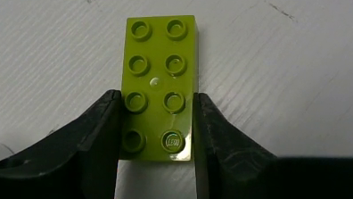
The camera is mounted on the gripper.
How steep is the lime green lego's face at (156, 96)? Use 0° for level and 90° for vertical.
1 degree
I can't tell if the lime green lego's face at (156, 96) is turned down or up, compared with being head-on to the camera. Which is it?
up
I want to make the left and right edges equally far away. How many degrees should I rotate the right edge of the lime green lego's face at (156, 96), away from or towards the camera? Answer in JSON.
{"turn": "away", "degrees": 10}
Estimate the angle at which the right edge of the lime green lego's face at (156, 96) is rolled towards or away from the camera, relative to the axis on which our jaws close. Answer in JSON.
{"direction": "towards", "degrees": 7}
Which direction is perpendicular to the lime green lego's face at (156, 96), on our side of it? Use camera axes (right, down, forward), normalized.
(-0.11, -0.19, -0.98)
